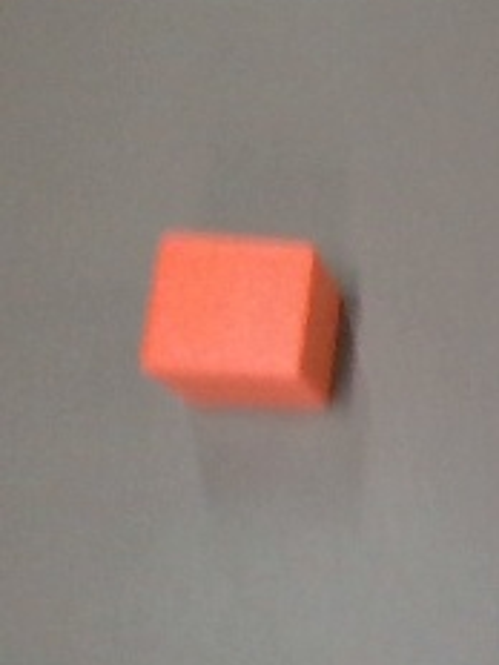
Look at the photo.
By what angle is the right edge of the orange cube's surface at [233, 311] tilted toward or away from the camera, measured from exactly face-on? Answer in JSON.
{"direction": "toward", "degrees": 12}

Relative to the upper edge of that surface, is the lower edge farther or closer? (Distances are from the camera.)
closer

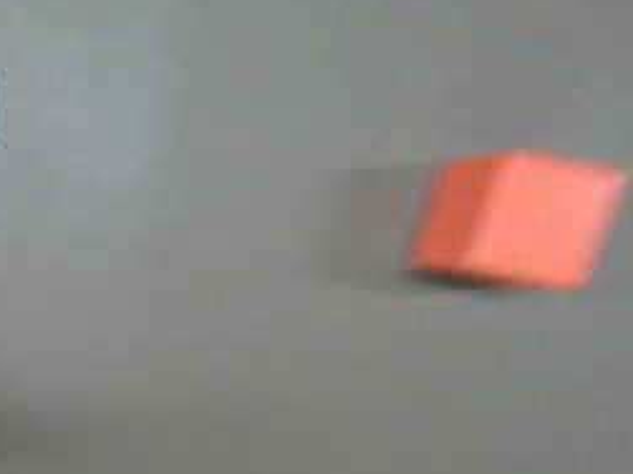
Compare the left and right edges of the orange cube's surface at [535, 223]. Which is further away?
the right edge

